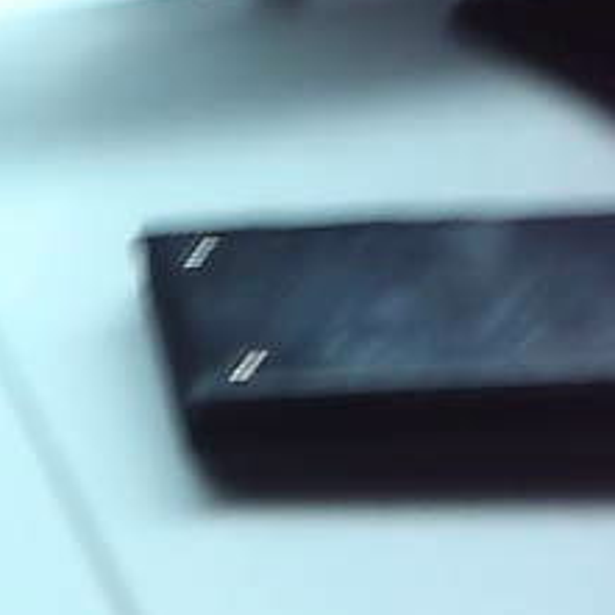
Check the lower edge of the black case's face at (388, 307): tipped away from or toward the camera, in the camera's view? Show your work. Normal (right, down, forward): x=0.13, y=-0.77, z=-0.63
Result: Toward.
